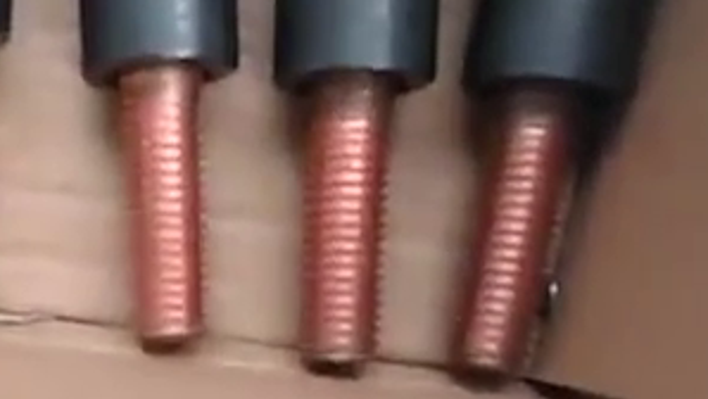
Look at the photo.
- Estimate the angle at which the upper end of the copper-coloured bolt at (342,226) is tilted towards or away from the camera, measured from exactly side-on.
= Towards the camera by 1 degree
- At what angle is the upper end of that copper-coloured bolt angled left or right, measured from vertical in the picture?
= Right by 2 degrees
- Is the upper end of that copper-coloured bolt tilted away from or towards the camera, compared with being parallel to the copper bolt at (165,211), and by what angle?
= 0 degrees
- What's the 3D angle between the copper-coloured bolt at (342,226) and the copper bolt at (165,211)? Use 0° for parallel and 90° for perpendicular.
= 3 degrees
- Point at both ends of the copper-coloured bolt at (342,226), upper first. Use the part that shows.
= (349,72) and (336,373)
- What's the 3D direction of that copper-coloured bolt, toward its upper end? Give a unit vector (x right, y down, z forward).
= x=0.02, y=-1.00, z=0.00
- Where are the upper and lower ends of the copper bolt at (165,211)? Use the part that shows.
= (158,65) and (172,349)
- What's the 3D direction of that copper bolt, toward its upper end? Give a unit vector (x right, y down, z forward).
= x=-0.04, y=-1.00, z=0.00
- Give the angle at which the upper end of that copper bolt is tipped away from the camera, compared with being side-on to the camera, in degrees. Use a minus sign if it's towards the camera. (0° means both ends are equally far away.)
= 0
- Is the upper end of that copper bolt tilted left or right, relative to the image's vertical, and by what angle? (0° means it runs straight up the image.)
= Left by 3 degrees
